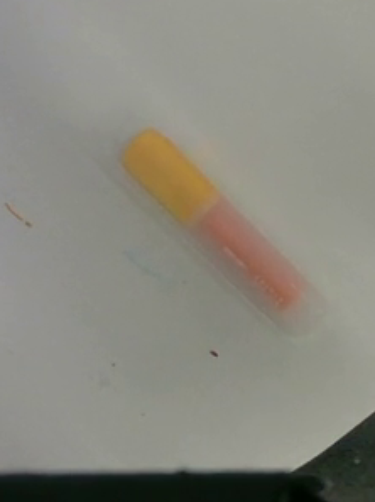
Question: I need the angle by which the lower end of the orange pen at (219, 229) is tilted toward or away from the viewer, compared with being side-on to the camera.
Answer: 4 degrees toward the viewer

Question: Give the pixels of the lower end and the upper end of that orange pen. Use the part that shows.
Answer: (298, 312) and (133, 138)

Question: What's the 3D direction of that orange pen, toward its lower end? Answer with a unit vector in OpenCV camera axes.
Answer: (0.67, 0.74, -0.08)

